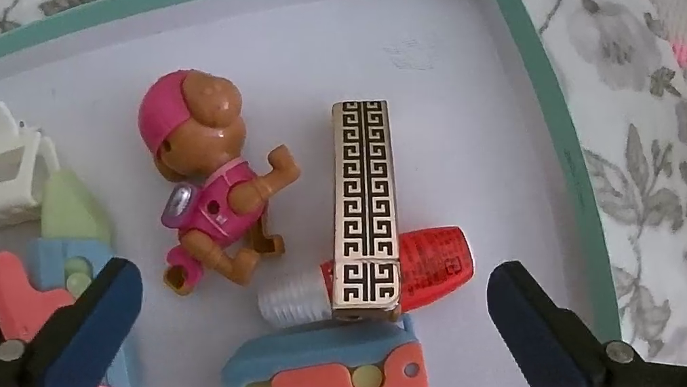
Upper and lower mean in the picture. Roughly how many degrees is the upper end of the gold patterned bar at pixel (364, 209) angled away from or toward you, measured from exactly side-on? 29° away from me.
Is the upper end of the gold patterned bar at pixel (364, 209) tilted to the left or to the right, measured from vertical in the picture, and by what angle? 0°.
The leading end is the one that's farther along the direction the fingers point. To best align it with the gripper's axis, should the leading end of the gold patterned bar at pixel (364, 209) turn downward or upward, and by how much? Turn it 39° downward.
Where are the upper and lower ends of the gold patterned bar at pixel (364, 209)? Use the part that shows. (363, 100) and (363, 318)
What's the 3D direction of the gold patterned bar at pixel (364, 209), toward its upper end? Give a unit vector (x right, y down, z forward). (0.02, -0.87, 0.49)
